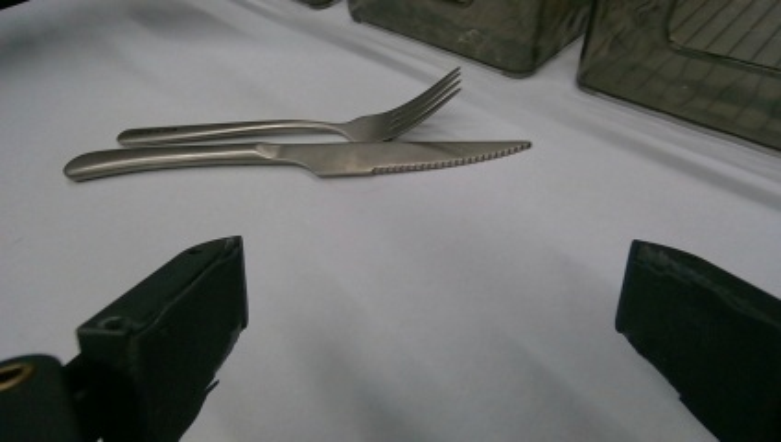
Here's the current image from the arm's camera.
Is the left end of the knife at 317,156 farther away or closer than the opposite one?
farther away
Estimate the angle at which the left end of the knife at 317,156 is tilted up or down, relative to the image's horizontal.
0 degrees
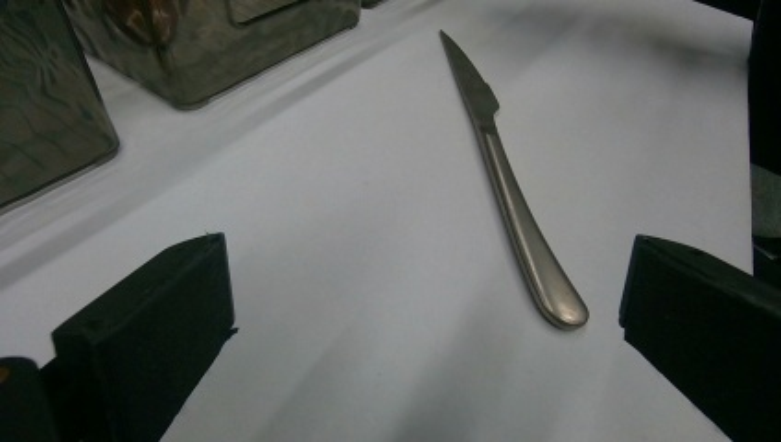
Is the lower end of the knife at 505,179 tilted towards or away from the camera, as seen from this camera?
towards the camera
